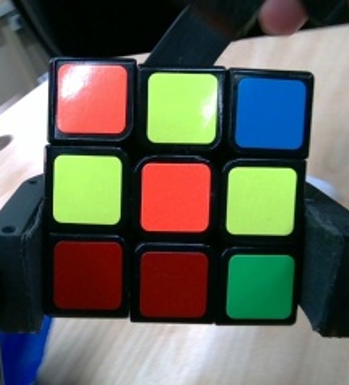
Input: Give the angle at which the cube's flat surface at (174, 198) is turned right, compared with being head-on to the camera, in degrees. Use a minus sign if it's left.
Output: 7
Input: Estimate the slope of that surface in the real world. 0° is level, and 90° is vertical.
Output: 59°
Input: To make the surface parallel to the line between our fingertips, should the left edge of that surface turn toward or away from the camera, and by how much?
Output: turn it toward the camera by 1°
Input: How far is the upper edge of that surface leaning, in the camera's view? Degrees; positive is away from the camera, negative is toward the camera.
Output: -6
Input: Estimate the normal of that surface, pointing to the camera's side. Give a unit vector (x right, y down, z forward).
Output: [0.12, 0.09, -0.99]
